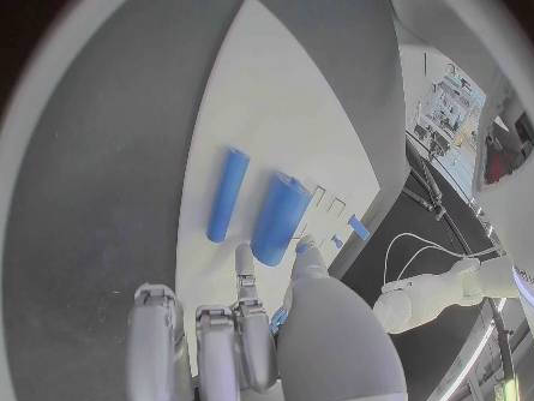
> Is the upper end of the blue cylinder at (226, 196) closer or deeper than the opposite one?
Closer.
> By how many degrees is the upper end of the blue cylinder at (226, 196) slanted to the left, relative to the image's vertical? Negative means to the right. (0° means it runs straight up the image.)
-17
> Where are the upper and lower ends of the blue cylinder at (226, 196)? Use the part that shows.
(241, 151) and (213, 241)
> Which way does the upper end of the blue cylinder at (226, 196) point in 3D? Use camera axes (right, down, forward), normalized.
[0.44, -0.86, -0.25]
